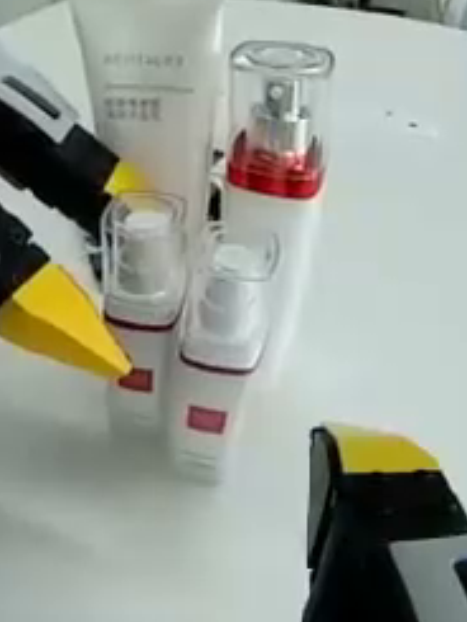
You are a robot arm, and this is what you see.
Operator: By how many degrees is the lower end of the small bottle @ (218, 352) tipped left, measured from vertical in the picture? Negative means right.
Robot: 13
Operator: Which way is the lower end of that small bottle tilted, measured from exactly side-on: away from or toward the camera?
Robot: away from the camera
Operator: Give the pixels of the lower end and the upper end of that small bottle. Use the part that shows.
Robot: (185, 476) and (242, 226)
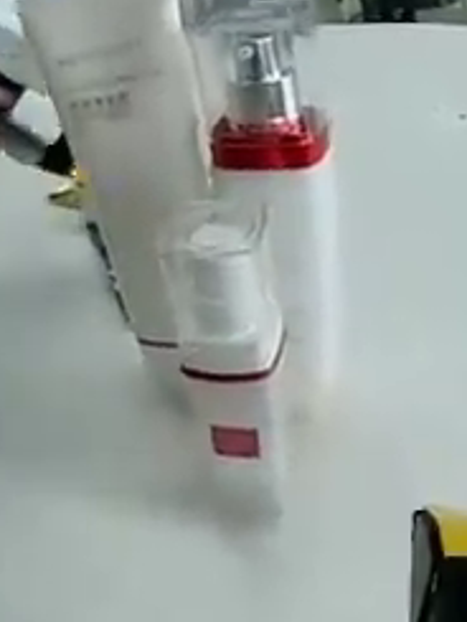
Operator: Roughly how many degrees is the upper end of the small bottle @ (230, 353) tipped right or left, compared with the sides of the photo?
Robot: 9° left
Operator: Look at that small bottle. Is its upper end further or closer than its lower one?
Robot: closer
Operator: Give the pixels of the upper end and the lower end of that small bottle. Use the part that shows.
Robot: (204, 201) and (251, 504)
